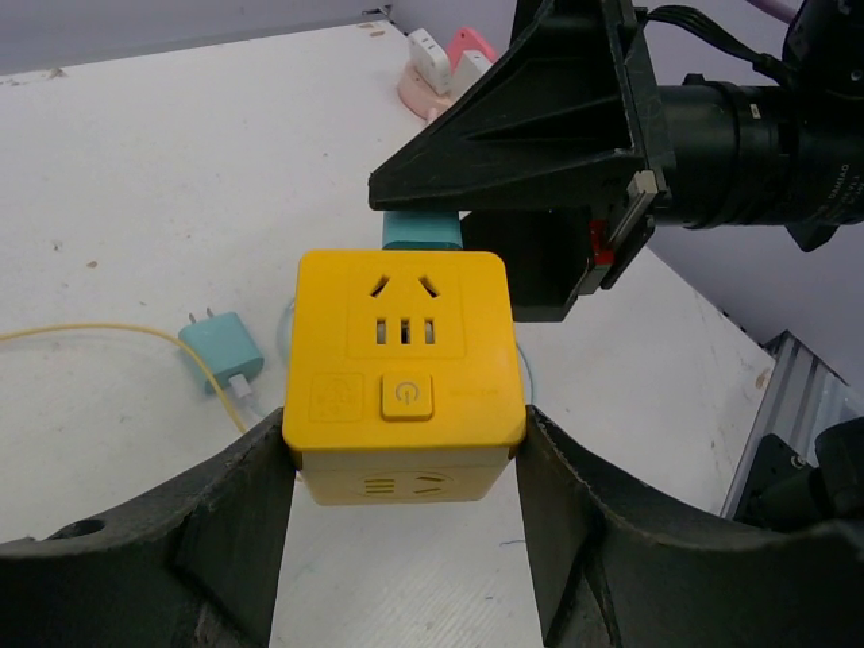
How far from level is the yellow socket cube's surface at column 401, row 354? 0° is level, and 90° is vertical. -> 19 deg.
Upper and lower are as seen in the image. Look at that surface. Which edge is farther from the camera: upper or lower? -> The upper edge.
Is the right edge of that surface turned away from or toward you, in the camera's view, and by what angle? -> 2 deg away from me.
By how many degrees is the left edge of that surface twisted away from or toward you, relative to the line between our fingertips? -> 5 deg toward me.
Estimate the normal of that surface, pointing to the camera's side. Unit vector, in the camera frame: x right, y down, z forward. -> x=0.09, y=-0.45, z=-0.89
